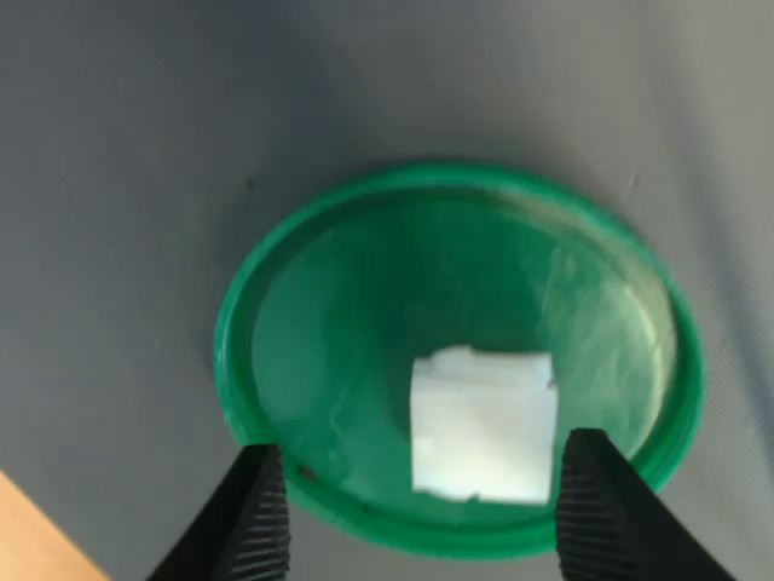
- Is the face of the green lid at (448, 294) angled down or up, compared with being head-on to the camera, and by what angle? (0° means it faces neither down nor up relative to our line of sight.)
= 31° down.
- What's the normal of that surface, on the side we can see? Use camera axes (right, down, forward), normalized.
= x=-0.13, y=0.50, z=-0.85
